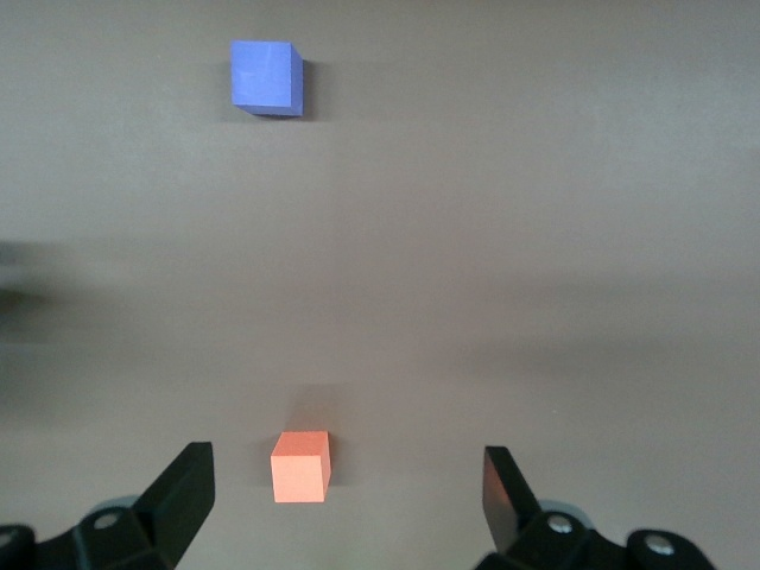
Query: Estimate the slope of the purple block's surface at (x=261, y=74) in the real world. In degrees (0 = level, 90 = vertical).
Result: 2 degrees
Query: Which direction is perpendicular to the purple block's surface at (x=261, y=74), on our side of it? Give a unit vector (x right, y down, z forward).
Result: (-0.02, 0.24, -0.97)
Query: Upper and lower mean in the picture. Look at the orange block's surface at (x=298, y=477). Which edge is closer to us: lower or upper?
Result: Upper
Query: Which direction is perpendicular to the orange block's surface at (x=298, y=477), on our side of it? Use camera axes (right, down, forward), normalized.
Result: (-0.04, 0.18, -0.98)
